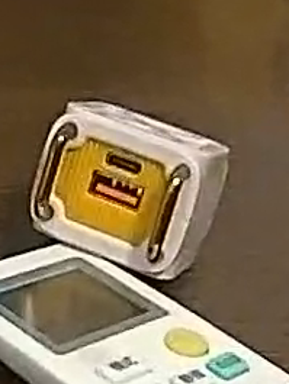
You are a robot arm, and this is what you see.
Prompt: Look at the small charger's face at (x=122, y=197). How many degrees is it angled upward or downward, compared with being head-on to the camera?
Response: Down by 2°.

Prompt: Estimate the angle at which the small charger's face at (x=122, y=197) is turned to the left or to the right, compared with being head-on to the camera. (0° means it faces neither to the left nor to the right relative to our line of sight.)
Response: Left by 15°.

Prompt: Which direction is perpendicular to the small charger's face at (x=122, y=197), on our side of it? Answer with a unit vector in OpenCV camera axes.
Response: x=-0.24, y=0.03, z=-0.97

